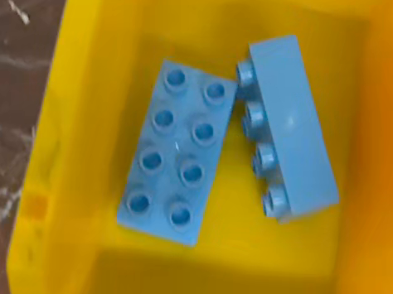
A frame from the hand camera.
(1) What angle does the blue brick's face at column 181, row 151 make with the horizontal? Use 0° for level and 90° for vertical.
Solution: 2 degrees
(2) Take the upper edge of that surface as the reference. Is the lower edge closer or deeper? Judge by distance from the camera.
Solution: closer
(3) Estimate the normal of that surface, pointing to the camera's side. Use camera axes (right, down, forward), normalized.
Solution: [0.01, -0.22, -0.98]
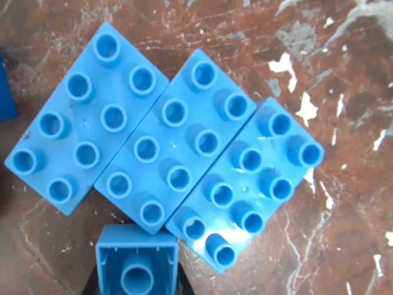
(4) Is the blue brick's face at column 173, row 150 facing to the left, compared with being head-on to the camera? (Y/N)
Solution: N
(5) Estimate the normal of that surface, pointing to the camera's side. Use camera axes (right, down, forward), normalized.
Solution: [0.32, 0.01, -0.95]
